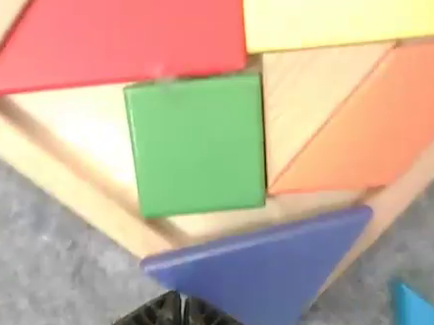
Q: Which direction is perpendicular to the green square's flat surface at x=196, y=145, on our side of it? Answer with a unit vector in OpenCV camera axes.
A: [0.02, 0.17, -0.99]
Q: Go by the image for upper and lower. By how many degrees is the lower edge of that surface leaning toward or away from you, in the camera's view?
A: 7° away.
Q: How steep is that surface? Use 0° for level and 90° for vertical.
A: 1°.
